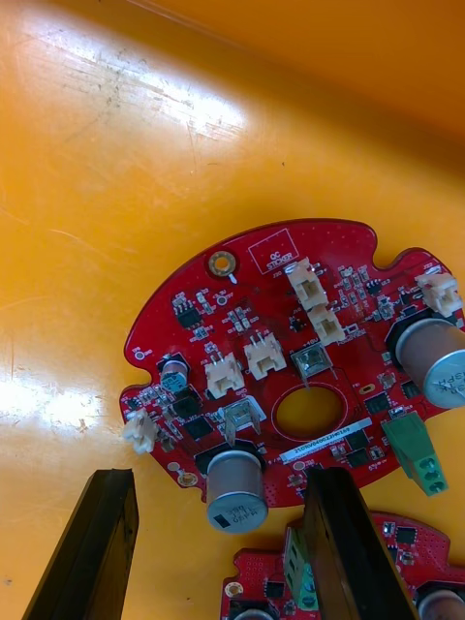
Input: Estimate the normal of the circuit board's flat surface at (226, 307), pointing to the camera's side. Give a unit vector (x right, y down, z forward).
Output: x=0.06, y=0.45, z=-0.89
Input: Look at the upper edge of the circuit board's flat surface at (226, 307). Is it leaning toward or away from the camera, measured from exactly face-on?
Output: Toward the camera.
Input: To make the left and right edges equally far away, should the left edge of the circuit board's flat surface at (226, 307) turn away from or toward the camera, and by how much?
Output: Turn it 3° away from the camera.
